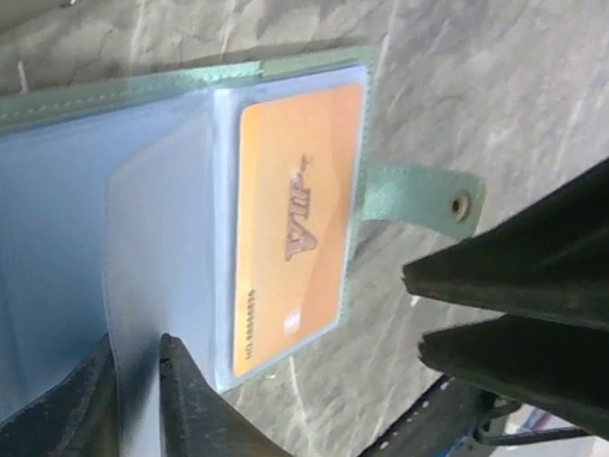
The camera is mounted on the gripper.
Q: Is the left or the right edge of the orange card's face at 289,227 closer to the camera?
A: The left edge.
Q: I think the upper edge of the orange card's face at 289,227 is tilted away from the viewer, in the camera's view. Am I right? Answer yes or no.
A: No.
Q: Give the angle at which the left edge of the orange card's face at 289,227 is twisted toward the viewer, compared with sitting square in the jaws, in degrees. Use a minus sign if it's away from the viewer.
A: 42
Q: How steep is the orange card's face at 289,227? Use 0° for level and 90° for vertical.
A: 2 degrees.
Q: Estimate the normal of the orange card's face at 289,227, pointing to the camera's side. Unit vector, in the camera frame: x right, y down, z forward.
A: x=0.80, y=0.26, z=-0.54
